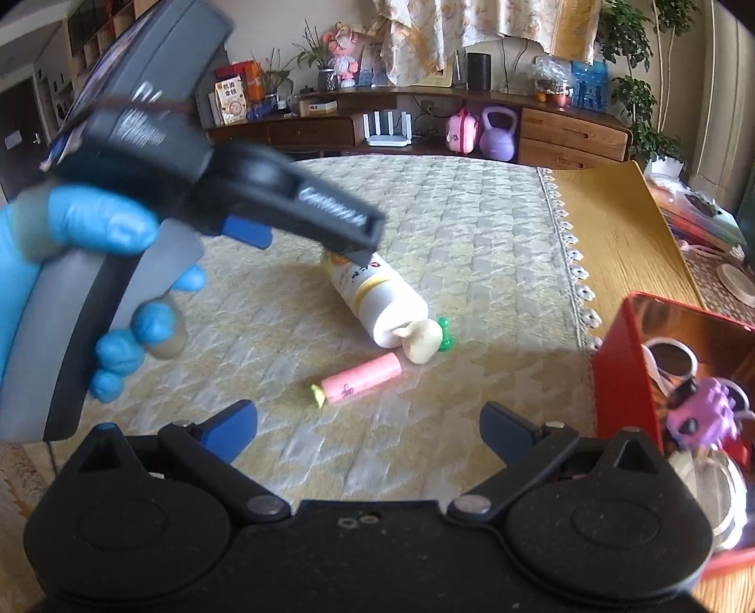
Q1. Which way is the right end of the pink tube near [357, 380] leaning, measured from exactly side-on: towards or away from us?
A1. away

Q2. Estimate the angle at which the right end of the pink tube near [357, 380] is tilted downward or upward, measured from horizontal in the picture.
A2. up by 24°

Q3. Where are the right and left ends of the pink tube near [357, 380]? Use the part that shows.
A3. [399, 361] and [314, 398]

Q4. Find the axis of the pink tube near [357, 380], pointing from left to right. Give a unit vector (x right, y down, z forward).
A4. (0.89, -0.35, 0.29)

